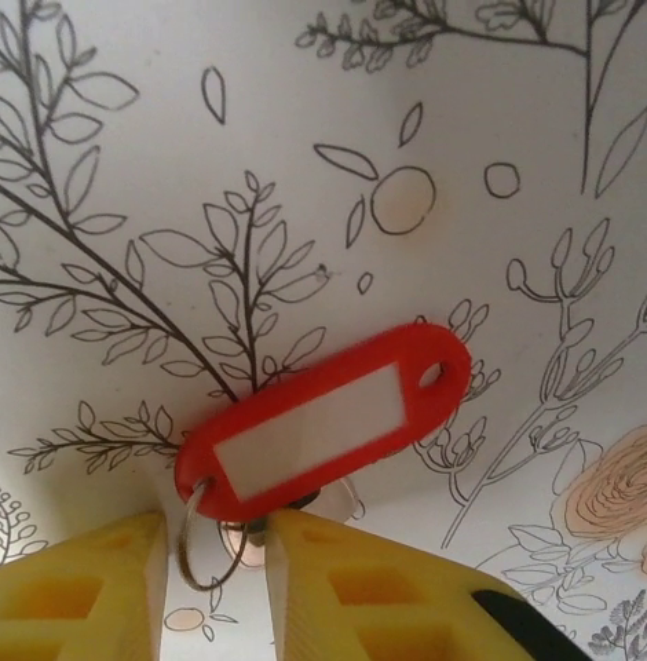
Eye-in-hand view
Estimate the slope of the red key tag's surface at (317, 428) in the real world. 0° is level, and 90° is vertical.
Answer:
3°
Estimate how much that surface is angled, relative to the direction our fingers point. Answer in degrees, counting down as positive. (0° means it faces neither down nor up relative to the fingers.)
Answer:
4
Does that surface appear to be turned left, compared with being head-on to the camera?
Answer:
no
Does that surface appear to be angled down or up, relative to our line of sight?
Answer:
down
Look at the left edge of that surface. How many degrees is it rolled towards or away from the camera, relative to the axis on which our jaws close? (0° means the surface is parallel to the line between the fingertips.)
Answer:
towards the camera by 12°
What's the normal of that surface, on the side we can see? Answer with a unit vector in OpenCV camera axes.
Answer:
[0.38, 0.48, -0.79]
